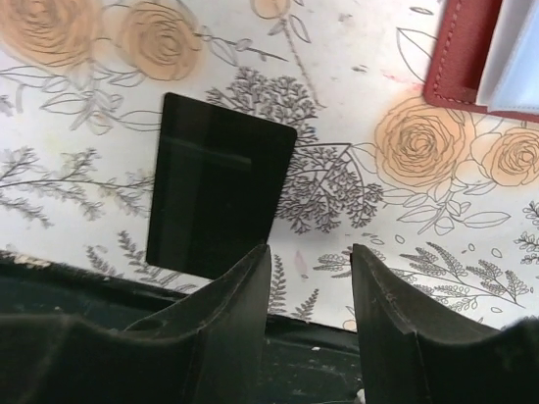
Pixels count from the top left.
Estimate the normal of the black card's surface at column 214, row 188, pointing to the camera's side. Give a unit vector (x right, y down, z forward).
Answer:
[-0.11, 0.48, -0.87]
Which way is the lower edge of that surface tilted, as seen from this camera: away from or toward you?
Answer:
away
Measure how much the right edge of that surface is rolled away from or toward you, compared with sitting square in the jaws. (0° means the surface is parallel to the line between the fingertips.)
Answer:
0 degrees
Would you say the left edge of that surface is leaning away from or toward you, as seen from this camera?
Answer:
away
